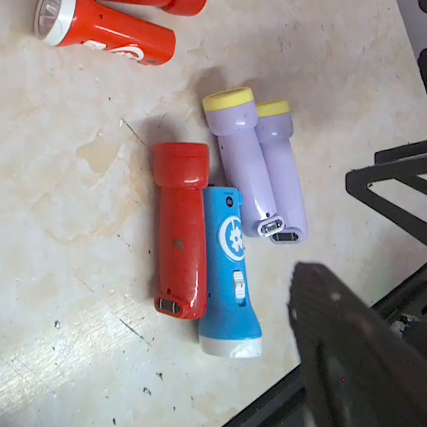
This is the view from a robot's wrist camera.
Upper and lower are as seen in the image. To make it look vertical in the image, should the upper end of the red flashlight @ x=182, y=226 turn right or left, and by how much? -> Turn it 1 deg right.
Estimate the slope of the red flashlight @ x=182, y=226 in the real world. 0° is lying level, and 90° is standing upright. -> 3 deg.
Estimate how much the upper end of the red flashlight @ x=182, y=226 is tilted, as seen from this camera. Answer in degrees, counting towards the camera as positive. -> 7
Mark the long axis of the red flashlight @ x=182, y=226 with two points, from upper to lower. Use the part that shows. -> x=181, y=143 and x=184, y=319
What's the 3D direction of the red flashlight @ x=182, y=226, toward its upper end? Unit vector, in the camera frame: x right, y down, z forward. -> x=0.01, y=-1.00, z=-0.09
